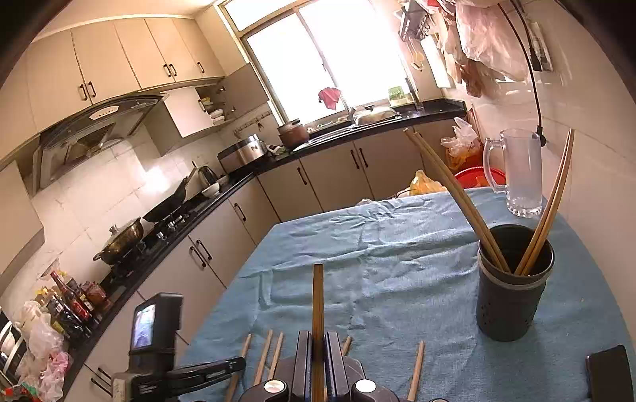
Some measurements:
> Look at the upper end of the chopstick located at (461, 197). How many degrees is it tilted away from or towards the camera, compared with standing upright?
5 degrees away.
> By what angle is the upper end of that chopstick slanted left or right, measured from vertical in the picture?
34 degrees left.
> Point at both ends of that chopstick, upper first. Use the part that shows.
(406, 128) and (505, 274)
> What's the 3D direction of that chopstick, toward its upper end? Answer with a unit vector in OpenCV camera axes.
(-0.68, -0.73, 0.06)
